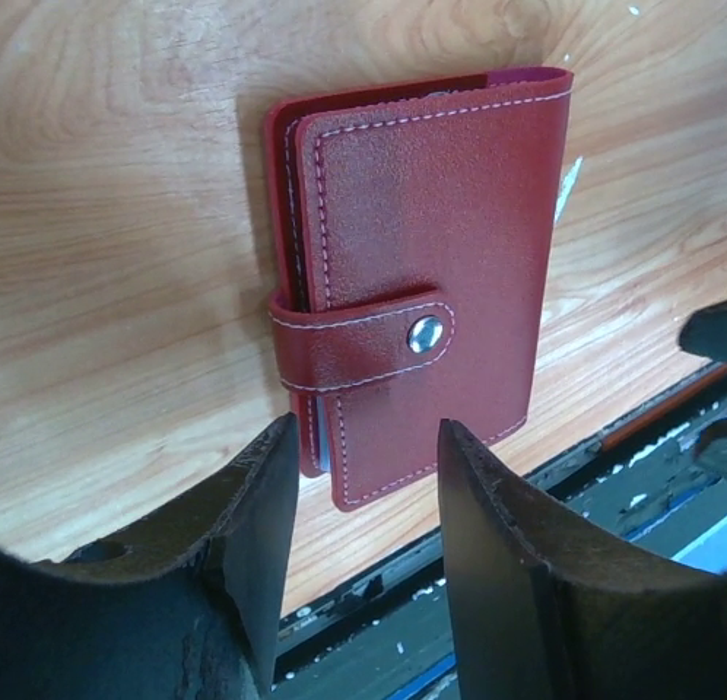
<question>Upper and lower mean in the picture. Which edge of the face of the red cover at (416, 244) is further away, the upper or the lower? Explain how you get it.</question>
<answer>Normal (right, down, forward): [0.50, 0.43, -0.75]
Result: Lower</answer>
